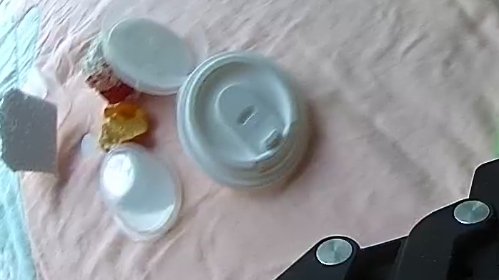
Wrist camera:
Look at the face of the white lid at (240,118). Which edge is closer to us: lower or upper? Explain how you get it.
Normal (right, down, forward): [-0.02, -0.27, -0.96]
Result: lower
